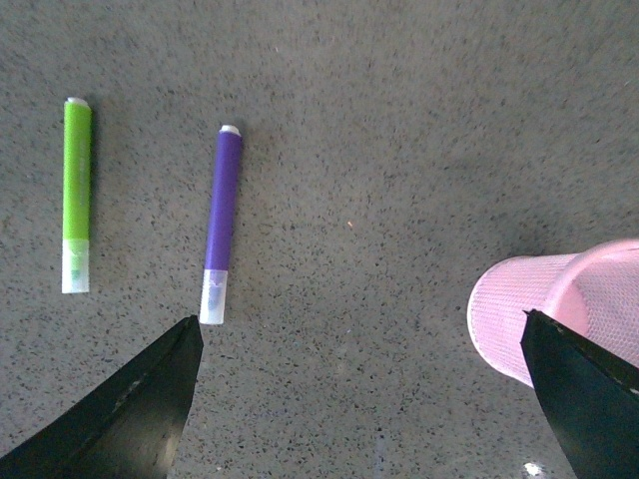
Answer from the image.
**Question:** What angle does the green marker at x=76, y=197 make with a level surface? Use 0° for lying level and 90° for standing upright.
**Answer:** 2 degrees

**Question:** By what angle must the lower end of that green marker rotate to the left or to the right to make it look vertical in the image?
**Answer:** turn it right by 1 degree

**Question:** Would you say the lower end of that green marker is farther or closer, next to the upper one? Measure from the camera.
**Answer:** closer

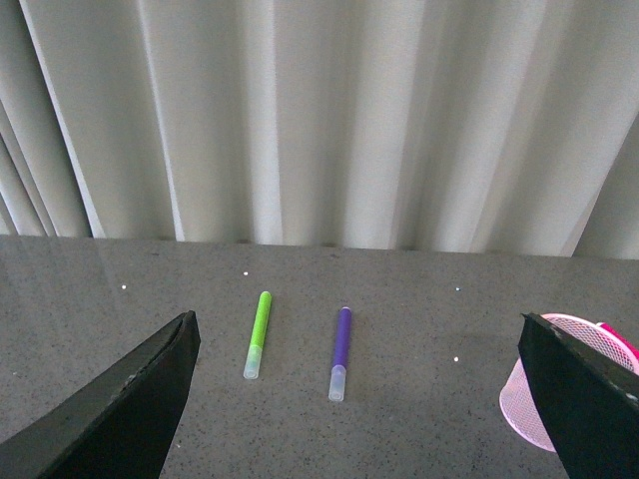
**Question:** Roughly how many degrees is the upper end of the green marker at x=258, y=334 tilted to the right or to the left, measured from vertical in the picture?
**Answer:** right by 11 degrees

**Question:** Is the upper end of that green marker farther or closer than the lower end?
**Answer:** farther

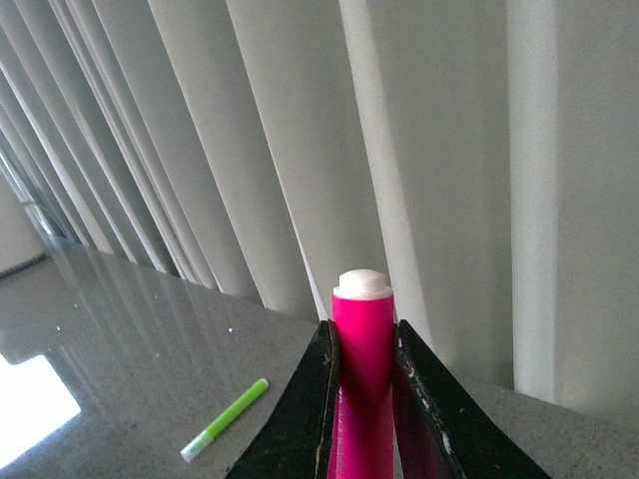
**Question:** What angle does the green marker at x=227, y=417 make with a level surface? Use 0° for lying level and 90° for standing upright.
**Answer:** 1 degree

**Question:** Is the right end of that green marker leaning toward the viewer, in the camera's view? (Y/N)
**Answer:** N

